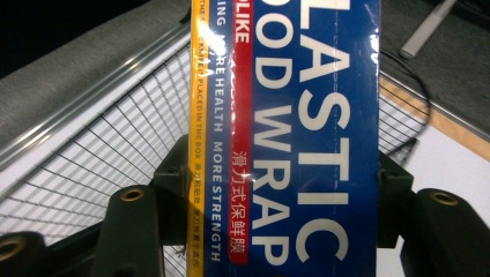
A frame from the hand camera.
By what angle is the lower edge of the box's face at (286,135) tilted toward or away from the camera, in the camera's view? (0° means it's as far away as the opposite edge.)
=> Away from the camera by 1 deg
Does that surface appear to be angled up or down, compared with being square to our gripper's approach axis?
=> Up
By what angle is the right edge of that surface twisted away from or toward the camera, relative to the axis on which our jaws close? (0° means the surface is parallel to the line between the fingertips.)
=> 0 deg
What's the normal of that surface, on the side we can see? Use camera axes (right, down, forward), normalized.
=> (0.01, 0.03, -1.00)
